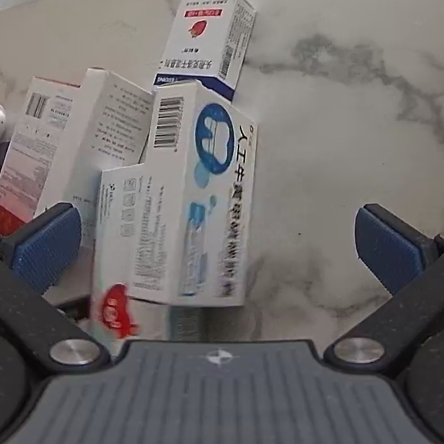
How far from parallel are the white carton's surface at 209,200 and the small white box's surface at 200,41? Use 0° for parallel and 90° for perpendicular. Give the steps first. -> Normal (right, down, forward): (0.82, 0.09, -0.56)
Other normal: (-0.55, -0.15, -0.82)
Result: 90 degrees
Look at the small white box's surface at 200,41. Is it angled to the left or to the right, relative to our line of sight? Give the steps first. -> Normal (right, down, forward): (-0.55, -0.15, -0.82)
Result: Left
